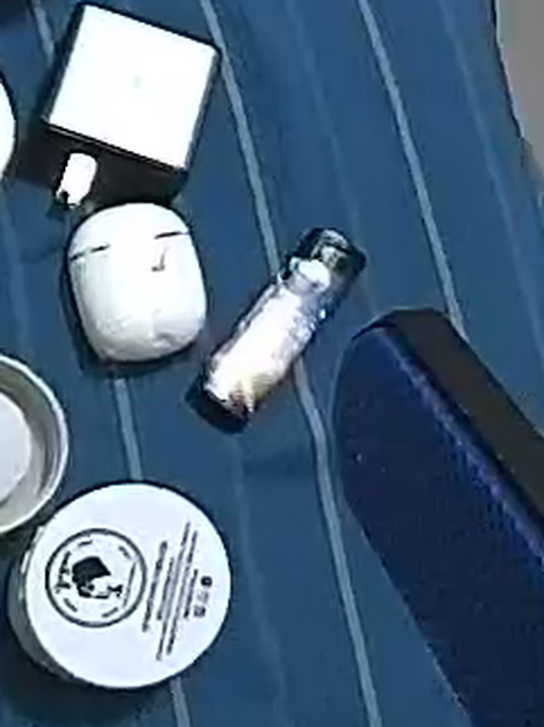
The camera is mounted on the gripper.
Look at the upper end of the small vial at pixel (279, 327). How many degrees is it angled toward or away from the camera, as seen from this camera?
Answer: Away from the camera by 23 deg
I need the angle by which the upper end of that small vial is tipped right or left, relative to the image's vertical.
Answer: Right by 34 deg
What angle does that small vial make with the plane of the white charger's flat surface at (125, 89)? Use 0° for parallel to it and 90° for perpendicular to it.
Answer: 3 deg
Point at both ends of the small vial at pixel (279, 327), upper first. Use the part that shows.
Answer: (340, 233) and (215, 420)
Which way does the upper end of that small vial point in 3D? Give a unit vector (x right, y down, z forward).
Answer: x=0.51, y=-0.77, z=0.37
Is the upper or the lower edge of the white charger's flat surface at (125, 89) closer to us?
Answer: The lower edge
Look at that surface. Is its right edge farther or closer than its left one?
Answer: Farther
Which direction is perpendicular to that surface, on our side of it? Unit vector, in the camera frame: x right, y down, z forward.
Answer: x=0.32, y=-0.17, z=-0.93
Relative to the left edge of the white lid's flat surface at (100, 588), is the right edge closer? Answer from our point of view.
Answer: No
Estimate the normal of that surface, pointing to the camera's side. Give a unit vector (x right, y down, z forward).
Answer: x=0.31, y=-0.20, z=-0.93
